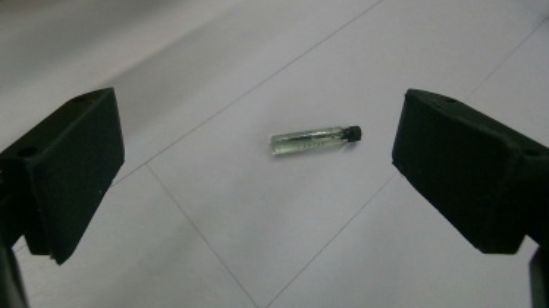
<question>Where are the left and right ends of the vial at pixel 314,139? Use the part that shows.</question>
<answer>270,146 and 360,133</answer>
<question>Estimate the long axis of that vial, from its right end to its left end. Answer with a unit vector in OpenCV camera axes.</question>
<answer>(-0.96, 0.14, -0.24)</answer>
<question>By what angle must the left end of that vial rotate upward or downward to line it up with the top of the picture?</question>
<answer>Turn it upward by 8 degrees.</answer>
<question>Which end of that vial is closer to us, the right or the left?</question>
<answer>The left end.</answer>
